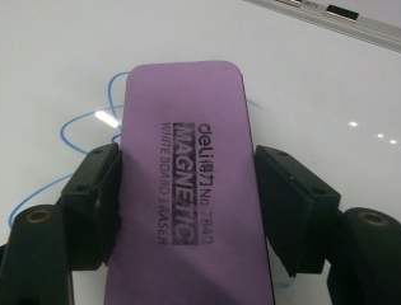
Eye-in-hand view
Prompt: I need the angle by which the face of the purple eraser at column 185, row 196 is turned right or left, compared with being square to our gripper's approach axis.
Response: left by 7°

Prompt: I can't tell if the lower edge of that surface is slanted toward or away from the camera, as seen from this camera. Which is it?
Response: toward

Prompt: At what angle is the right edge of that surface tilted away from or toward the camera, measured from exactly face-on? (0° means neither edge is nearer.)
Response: 0°

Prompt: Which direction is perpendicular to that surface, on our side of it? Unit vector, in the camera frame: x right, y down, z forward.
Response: (0.05, -0.40, -0.91)

